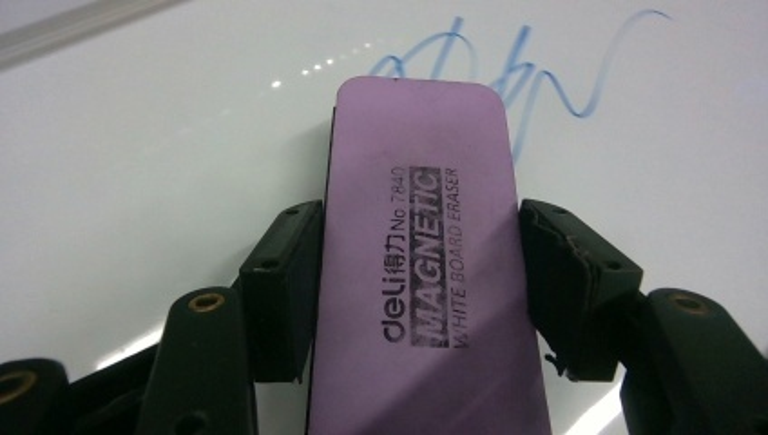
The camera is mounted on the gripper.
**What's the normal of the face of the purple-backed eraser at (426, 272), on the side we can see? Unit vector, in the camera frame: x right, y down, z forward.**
x=0.06, y=-0.40, z=-0.91

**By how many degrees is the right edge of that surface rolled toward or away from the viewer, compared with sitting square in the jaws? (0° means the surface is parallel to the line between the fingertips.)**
4 degrees away

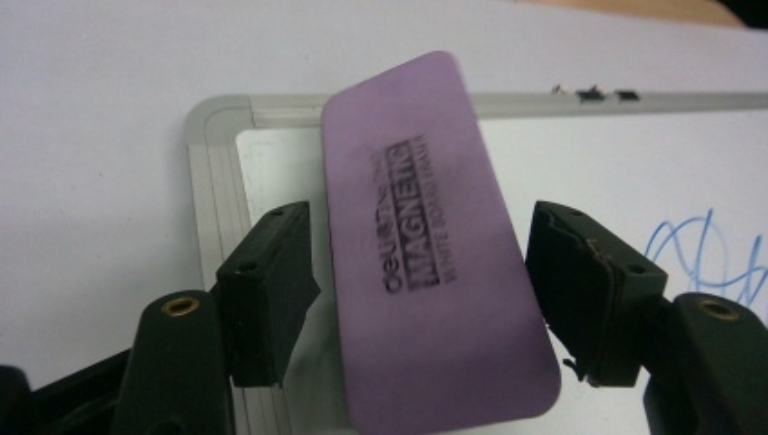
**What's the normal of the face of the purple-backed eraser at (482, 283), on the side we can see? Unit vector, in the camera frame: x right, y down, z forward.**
x=-0.15, y=-0.40, z=-0.91

